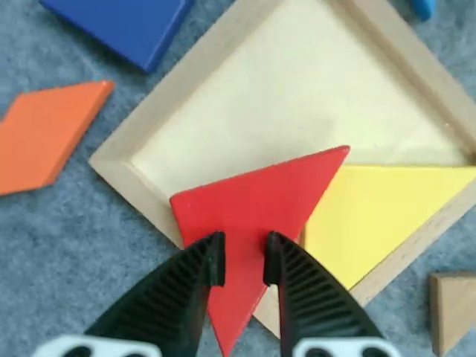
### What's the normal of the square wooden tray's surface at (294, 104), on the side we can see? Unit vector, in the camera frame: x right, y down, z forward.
(0.00, 0.15, -0.99)

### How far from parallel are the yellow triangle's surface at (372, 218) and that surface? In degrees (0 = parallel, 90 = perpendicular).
1 degree

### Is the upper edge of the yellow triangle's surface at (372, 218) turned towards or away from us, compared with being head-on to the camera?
Towards

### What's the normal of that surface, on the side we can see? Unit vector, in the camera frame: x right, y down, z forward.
(0.01, 0.14, -0.99)

